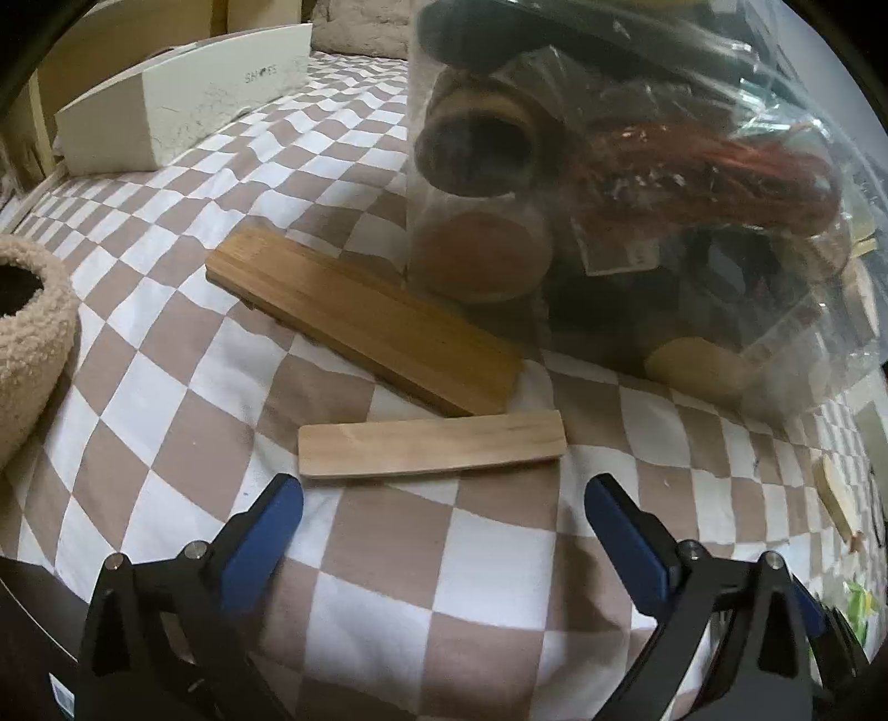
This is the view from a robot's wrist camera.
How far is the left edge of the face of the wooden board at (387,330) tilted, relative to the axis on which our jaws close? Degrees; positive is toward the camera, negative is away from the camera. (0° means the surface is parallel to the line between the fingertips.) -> 9
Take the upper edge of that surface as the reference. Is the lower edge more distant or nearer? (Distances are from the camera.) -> Nearer.
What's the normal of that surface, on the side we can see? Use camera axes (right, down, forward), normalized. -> (0.19, -0.56, -0.81)
